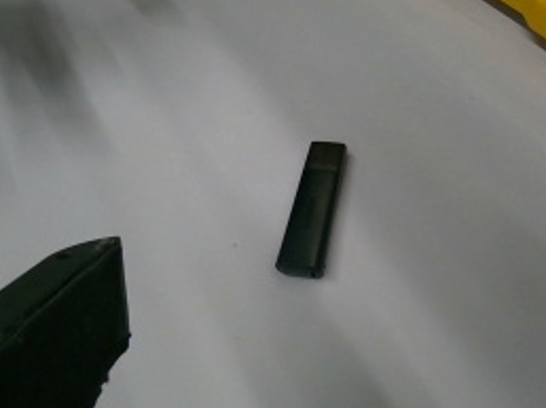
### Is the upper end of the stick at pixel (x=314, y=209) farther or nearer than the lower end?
Farther.

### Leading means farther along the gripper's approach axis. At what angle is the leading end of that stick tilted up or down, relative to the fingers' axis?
42° up.

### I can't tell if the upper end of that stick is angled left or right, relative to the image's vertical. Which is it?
Right.

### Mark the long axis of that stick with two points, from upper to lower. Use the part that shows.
(x=330, y=140) and (x=297, y=277)

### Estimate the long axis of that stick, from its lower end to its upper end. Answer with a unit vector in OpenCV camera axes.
(0.25, -0.83, 0.50)

